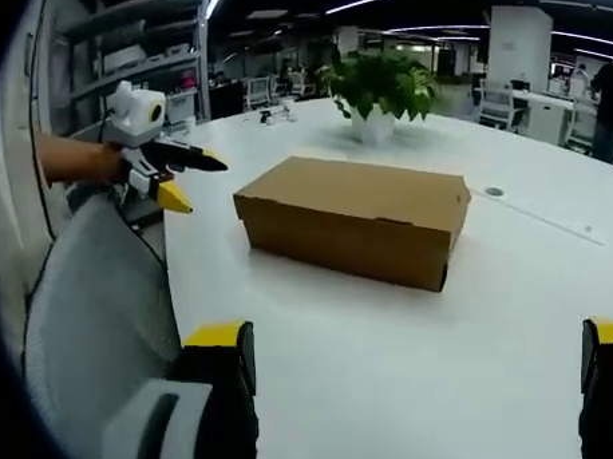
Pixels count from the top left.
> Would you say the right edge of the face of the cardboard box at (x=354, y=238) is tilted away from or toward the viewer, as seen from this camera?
toward the viewer
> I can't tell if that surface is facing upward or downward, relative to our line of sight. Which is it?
downward
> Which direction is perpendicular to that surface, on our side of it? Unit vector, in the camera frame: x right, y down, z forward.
(-0.52, 0.55, -0.66)
